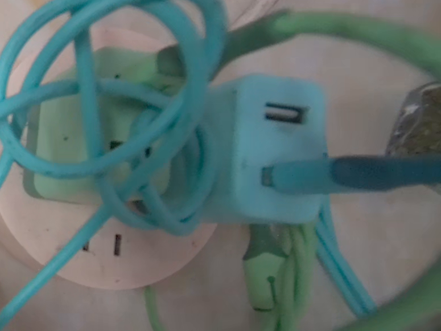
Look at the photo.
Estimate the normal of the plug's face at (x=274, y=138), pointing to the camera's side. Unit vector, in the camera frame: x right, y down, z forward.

x=0.65, y=-0.12, z=-0.75

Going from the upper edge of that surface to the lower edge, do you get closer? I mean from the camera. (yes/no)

Yes

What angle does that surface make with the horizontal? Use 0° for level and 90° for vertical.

2 deg

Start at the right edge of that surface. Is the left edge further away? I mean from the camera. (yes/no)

No

